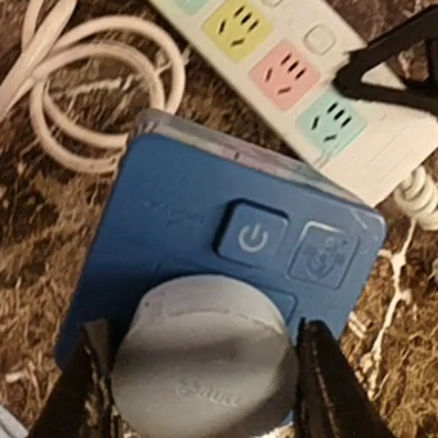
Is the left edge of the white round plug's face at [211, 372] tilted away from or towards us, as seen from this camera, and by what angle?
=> towards us by 4 degrees
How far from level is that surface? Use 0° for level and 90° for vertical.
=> 36 degrees
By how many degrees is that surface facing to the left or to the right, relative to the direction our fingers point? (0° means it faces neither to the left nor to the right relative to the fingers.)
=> to the right by 5 degrees
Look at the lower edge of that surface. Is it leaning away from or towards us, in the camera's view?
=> away from us
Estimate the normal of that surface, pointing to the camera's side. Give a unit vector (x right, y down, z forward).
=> (0.08, 0.15, -0.99)
